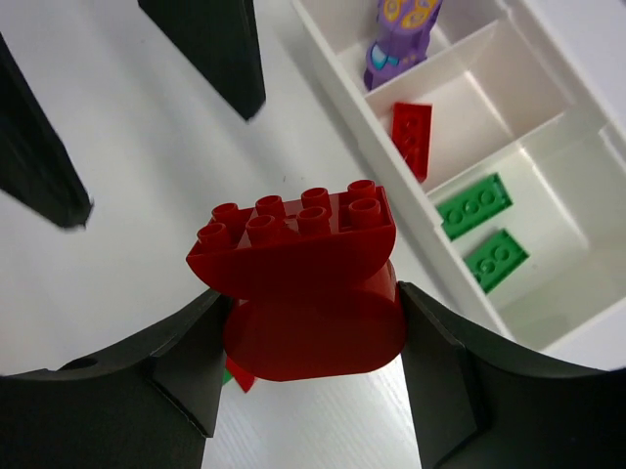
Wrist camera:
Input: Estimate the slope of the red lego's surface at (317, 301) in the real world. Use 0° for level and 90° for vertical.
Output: 37°.
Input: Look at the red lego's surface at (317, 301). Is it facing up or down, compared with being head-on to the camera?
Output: Down.
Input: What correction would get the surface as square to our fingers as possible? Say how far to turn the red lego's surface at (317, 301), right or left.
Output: Turn it 3° right.
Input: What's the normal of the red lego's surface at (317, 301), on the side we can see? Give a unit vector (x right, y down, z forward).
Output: [-0.05, 0.48, -0.88]
